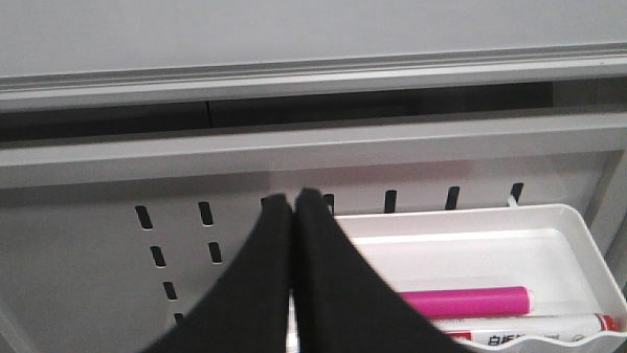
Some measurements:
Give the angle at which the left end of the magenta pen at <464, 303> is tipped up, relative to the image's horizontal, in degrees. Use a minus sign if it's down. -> -1
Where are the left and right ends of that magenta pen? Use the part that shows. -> <400, 304> and <532, 301>
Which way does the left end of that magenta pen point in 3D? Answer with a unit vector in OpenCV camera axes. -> [-1.00, 0.03, -0.01]
